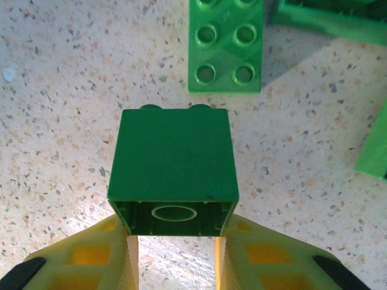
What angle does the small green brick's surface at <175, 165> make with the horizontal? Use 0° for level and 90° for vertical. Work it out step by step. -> Normal (right, down, forward): (0.04, -0.56, -0.83)
Up: (0.00, 0.11, -0.99)
Result: 41°.
